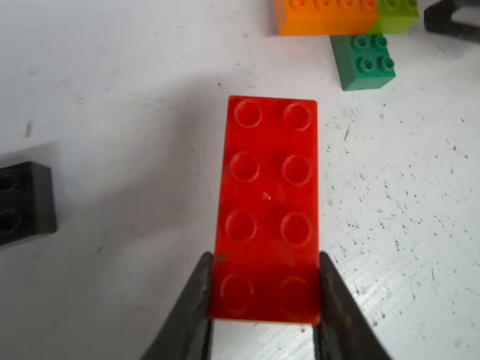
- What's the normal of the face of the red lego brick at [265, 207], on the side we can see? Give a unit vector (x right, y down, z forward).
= x=-0.05, y=-0.08, z=-1.00
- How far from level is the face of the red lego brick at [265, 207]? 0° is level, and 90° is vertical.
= 10 deg
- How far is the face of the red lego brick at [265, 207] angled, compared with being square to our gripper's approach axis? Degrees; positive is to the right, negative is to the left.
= 3
